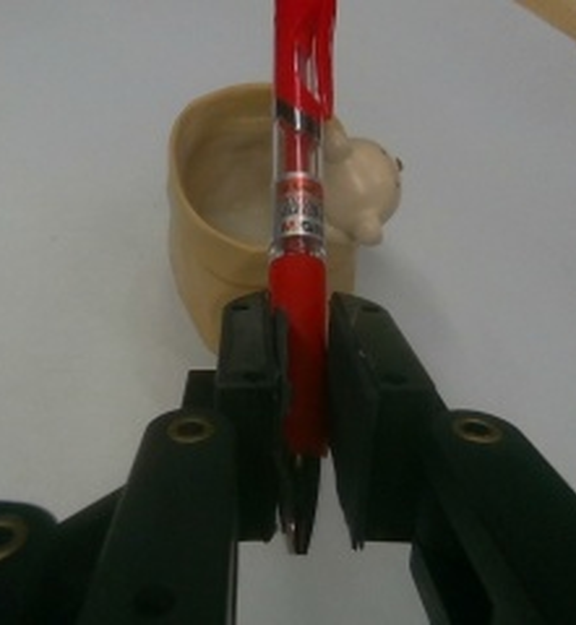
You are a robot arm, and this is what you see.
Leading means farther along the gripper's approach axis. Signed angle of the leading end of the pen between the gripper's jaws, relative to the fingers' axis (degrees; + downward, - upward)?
-62
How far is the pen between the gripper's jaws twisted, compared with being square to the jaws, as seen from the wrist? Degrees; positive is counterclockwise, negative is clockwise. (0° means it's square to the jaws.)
0
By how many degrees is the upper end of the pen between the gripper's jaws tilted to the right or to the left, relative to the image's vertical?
1 degree left
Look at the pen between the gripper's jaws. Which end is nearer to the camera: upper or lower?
lower
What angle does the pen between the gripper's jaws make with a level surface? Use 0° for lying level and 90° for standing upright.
17 degrees
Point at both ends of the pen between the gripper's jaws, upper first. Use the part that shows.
(298, 0) and (305, 551)
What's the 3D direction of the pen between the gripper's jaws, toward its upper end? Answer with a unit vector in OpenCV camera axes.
[-0.01, -0.98, 0.19]
